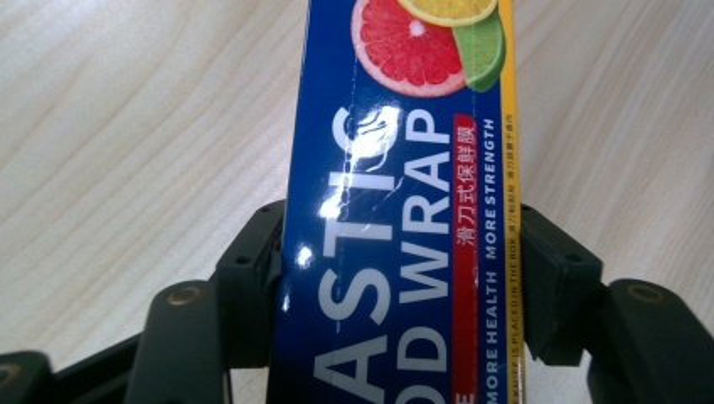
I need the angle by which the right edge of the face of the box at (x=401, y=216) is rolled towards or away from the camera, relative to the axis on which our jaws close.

1° away

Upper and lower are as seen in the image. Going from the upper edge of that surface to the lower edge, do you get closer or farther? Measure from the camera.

closer

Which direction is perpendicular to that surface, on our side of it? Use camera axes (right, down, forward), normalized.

[0.03, -0.22, -0.98]

